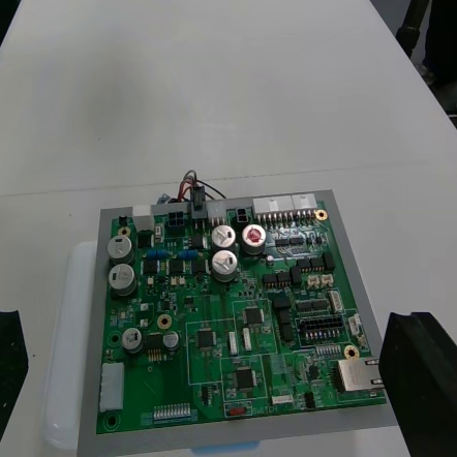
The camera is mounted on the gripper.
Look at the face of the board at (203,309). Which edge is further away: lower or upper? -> Upper.
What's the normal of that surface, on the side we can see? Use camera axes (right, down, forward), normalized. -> [0.01, -0.45, -0.89]
